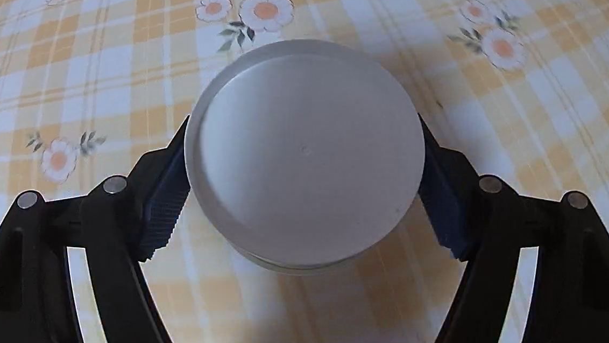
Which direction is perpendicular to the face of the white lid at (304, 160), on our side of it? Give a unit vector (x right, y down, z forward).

x=0.01, y=-0.26, z=-0.97

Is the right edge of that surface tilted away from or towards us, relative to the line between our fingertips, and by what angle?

Towards us by 1°

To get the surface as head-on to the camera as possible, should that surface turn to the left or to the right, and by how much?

Turn it to the left by 1°

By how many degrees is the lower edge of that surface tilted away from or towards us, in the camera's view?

Towards us by 17°

